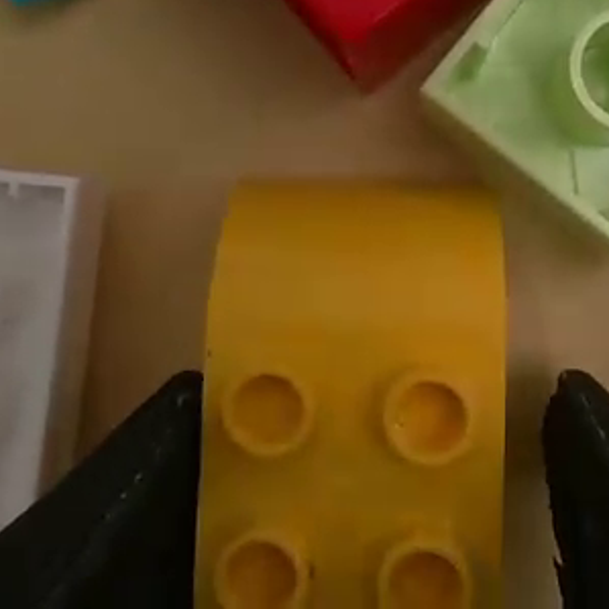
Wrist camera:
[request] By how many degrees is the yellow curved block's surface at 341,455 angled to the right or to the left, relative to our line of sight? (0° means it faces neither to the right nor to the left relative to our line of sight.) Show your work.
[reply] Normal (right, down, forward): [-0.08, 0.06, -1.00]
Result: 2° to the left.
